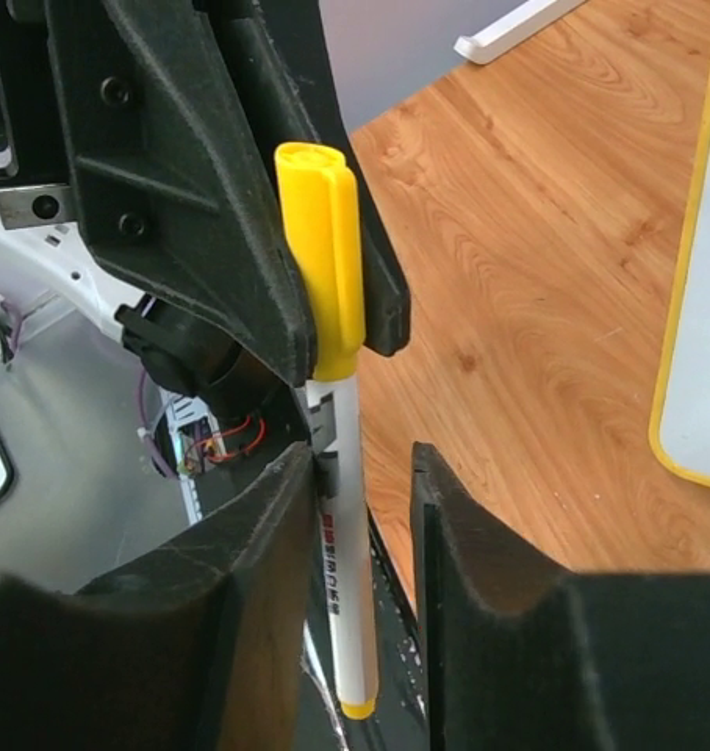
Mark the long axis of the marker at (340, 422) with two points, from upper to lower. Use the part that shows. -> (321, 141) and (360, 719)
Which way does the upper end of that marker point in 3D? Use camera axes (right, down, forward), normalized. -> [-0.05, -0.89, -0.45]
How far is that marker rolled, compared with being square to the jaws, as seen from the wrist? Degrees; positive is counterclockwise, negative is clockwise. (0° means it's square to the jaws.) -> 2
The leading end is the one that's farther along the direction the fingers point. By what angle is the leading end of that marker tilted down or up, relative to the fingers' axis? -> 67° up
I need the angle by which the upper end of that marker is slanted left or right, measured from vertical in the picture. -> 4° left
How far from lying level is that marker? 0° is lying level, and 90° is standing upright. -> 55°
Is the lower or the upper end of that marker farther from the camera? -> Lower
